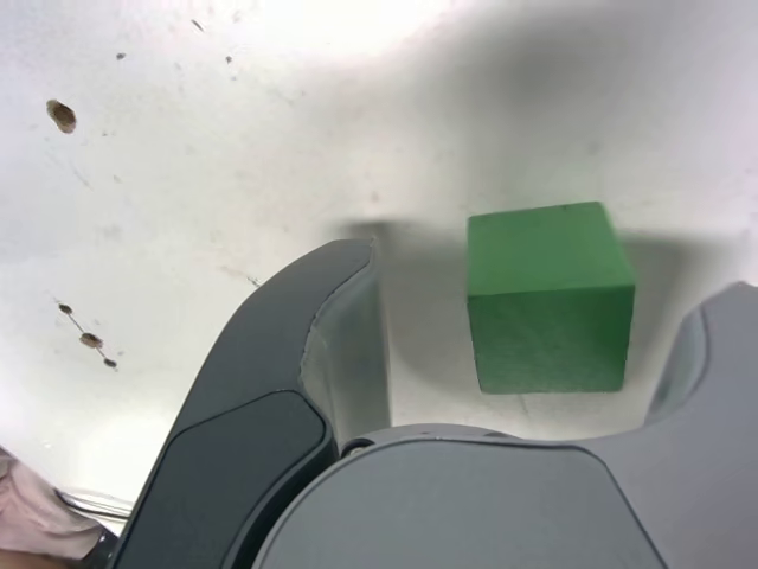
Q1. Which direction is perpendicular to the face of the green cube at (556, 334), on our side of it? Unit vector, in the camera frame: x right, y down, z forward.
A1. [-0.18, 0.58, -0.80]

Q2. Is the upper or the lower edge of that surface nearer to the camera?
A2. the upper edge

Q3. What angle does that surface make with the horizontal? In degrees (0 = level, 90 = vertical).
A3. 3 degrees

